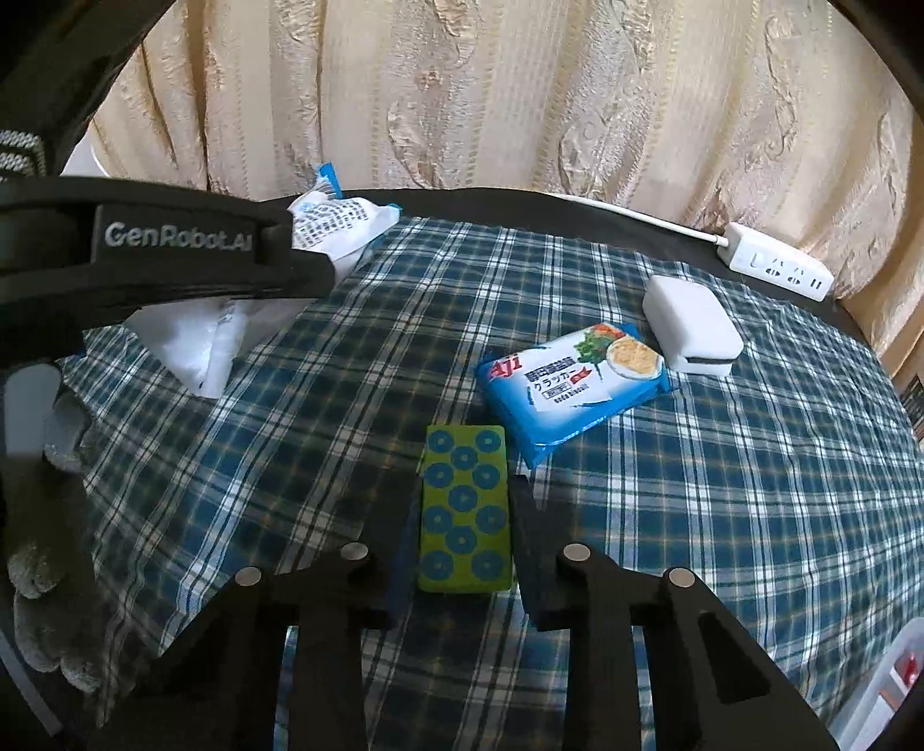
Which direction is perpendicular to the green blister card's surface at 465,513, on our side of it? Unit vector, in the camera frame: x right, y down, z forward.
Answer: x=-0.03, y=-0.61, z=-0.79
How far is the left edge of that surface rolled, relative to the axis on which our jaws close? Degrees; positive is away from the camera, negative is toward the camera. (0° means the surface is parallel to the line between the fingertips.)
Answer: 2
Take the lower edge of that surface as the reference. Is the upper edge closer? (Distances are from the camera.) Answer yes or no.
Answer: No
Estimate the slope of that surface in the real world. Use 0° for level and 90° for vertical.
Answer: 5°
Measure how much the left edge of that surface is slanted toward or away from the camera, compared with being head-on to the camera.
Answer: 1° away from the camera
